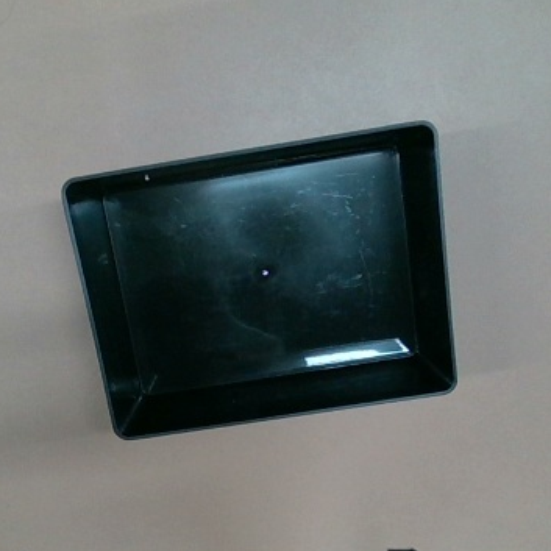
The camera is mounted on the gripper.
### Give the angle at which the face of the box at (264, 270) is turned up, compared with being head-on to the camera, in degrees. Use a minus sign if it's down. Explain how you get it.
Normal (right, down, forward): (0.03, 0.13, -0.99)
Result: -7

